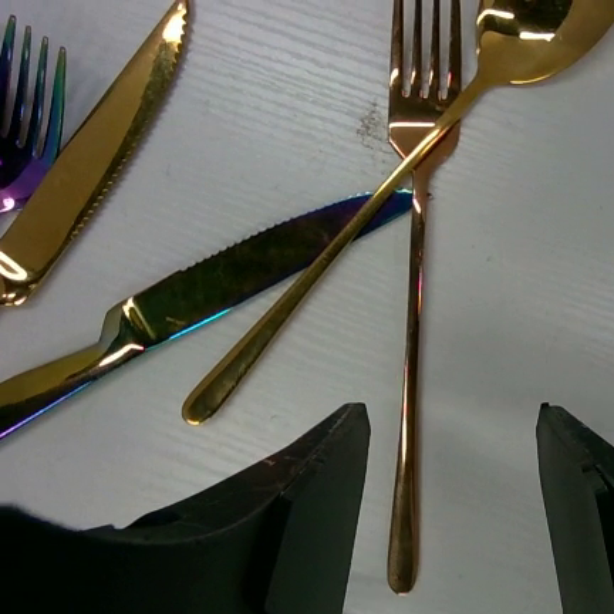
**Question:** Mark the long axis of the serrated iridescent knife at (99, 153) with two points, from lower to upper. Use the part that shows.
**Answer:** (5, 306) and (192, 3)

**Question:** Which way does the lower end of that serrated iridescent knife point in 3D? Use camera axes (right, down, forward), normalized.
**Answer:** x=-0.55, y=0.81, z=0.20

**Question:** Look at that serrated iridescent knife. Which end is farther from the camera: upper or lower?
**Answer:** Lower

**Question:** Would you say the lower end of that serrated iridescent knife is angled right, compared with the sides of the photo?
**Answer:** No

